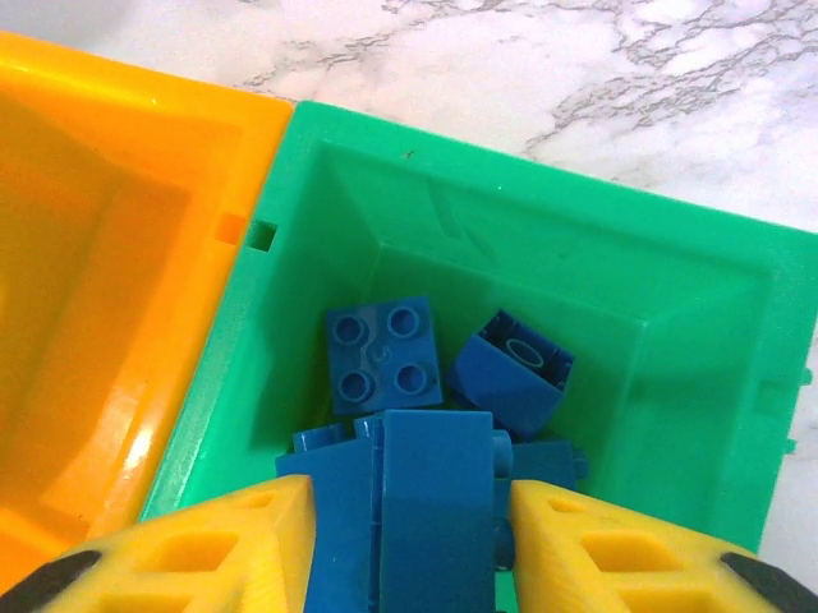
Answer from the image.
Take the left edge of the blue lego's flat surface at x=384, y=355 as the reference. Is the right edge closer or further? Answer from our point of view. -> closer
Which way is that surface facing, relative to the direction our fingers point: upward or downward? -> up
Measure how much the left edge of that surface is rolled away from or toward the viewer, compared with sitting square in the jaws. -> away by 8 deg
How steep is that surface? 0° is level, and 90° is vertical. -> 0 deg
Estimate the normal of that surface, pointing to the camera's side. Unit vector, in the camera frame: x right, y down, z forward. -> [-0.14, -0.20, -0.97]
